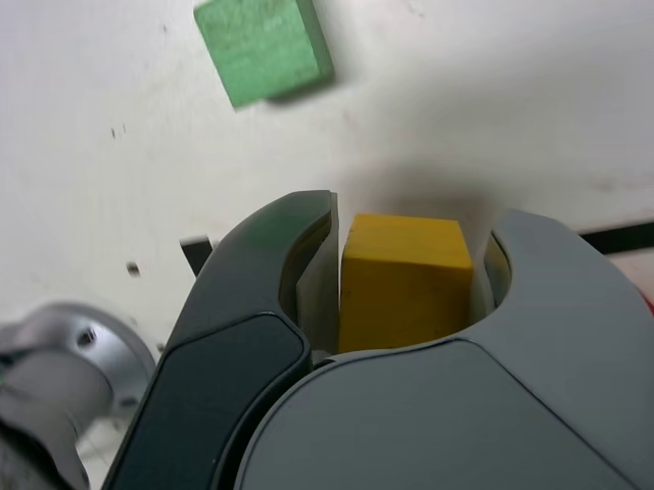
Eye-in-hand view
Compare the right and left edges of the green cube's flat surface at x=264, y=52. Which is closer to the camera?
Right.
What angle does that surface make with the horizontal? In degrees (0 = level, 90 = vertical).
2 deg.
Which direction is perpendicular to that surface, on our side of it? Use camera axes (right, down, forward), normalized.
x=-0.18, y=0.47, z=-0.86
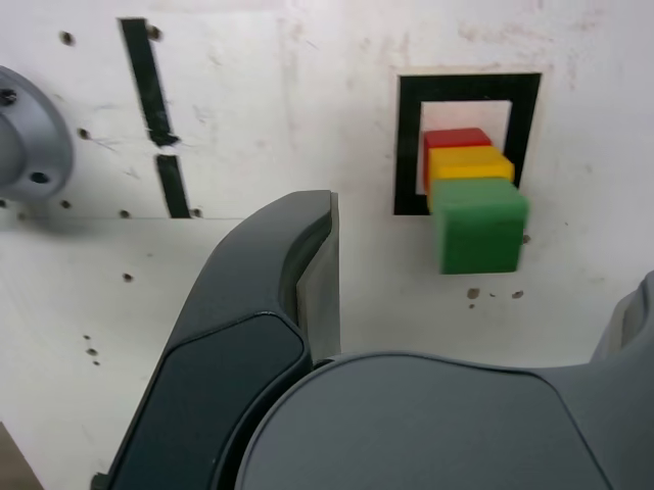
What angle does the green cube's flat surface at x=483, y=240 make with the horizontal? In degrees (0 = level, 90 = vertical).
1 deg.
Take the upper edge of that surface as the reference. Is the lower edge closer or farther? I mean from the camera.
Farther.
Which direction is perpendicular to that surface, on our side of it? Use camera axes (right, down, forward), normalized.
x=-0.07, y=0.46, z=-0.89
